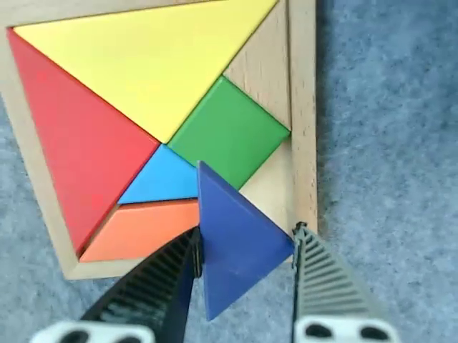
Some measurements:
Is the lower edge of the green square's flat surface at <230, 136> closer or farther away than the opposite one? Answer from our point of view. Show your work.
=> Normal (right, down, forward): (0.00, 0.43, -0.90)
Result: Farther away.
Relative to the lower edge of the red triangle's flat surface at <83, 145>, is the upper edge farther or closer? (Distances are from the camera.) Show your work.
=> Normal (right, down, forward): (-0.04, 0.42, -0.90)
Result: Closer.
